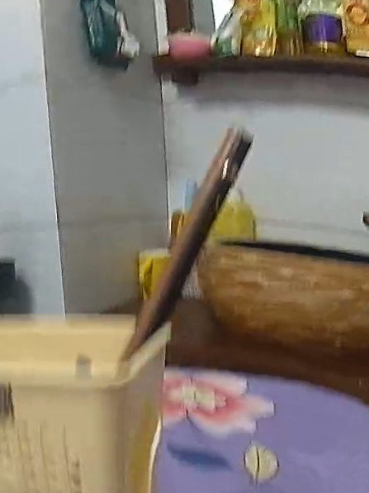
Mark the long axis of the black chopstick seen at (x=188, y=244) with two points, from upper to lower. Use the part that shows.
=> (x=243, y=130) and (x=133, y=363)
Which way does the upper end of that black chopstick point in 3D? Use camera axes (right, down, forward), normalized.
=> (0.40, -0.87, 0.29)
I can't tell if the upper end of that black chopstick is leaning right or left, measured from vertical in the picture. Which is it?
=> Right.
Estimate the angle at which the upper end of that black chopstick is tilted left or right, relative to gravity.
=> 25 degrees right.
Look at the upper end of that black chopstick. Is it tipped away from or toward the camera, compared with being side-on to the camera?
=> Away.
